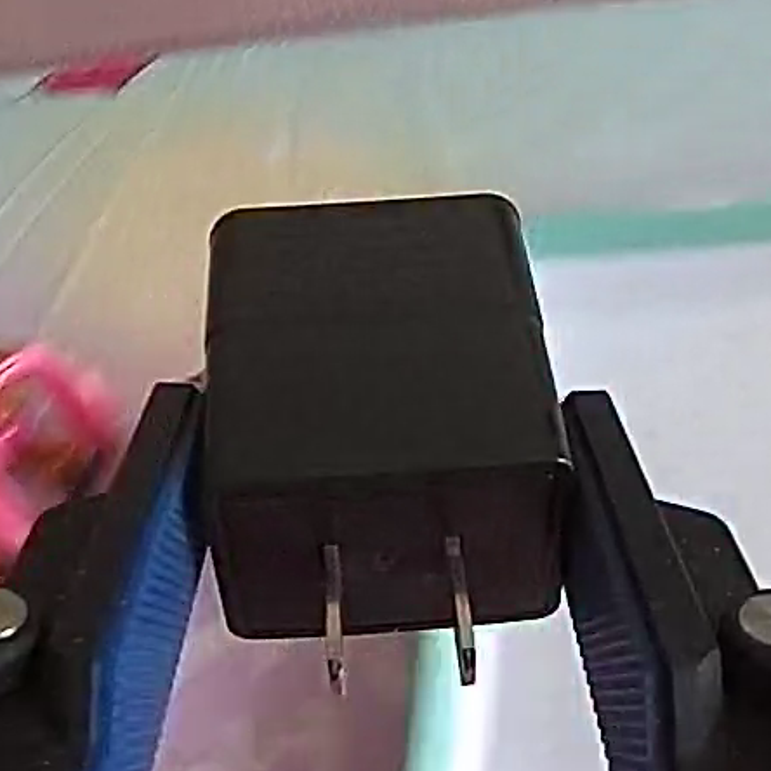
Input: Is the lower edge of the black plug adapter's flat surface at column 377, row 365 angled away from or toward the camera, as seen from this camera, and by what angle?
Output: Toward by 43 degrees.
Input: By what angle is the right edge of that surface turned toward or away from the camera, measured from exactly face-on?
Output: Toward by 4 degrees.
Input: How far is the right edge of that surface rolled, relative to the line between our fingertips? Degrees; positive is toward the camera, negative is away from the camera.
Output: 4
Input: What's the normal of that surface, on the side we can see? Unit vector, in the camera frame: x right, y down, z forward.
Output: x=-0.05, y=-0.67, z=-0.74
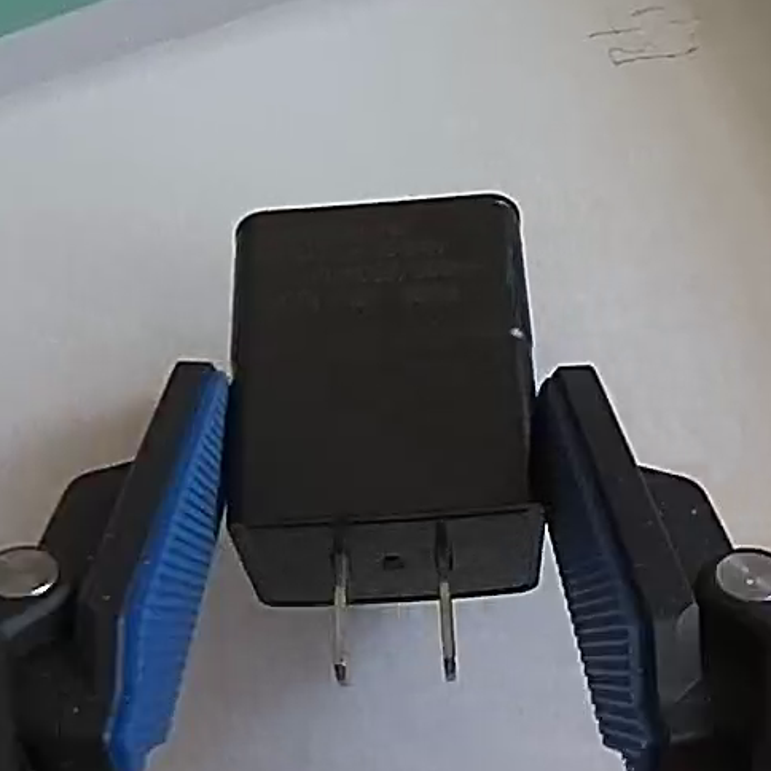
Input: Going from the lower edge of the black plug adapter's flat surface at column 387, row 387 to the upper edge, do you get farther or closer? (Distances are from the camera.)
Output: Farther.
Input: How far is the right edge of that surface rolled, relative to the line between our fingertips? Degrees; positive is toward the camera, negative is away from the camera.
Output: 7
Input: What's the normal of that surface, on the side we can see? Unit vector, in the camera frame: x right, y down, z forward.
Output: x=-0.11, y=-0.39, z=-0.91
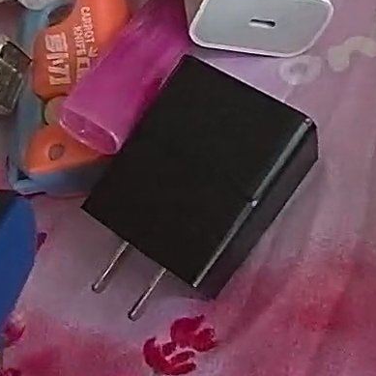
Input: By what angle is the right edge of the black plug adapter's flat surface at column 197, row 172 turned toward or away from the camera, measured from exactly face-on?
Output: Toward by 13 degrees.
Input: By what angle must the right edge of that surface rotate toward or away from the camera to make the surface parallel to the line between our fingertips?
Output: Turn it away from the camera by 11 degrees.
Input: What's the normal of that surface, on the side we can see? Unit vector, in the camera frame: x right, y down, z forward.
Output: x=-0.23, y=-0.26, z=-0.94
